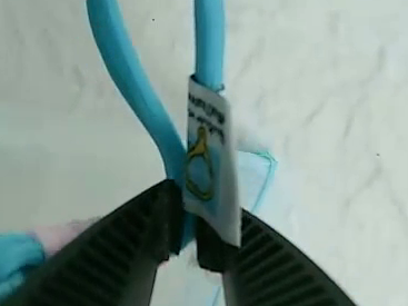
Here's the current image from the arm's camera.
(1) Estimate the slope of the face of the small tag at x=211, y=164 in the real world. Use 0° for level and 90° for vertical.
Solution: 50 degrees
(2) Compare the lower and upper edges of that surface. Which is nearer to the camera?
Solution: the upper edge
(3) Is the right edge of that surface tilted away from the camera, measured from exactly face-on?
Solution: no
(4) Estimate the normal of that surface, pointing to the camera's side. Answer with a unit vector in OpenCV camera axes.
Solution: x=-0.83, y=0.27, z=-0.48
